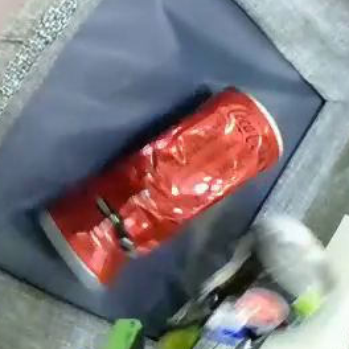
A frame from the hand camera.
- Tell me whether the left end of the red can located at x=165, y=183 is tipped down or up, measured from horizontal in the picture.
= down
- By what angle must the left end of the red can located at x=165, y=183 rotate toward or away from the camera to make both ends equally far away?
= turn it 7° away from the camera
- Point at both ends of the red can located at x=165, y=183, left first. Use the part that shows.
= x=61, y=255 and x=269, y=113
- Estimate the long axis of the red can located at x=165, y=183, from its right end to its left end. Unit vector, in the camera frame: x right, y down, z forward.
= [-0.82, 0.56, -0.13]
